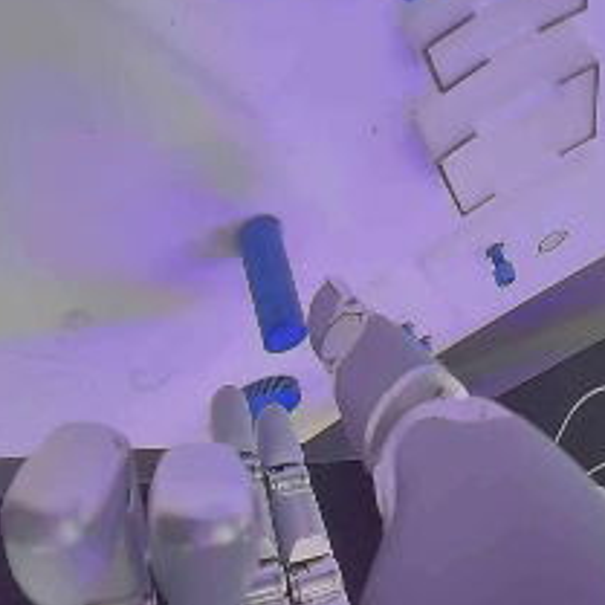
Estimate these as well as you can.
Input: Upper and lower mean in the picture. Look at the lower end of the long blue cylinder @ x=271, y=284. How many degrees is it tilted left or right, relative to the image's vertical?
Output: Right by 15°.
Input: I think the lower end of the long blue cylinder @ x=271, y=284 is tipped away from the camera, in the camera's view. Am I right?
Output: No.
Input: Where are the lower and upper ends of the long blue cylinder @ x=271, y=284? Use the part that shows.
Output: x=289, y=349 and x=253, y=217
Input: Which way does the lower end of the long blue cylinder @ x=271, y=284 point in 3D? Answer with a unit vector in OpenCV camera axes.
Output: [0.30, 0.78, -0.55]
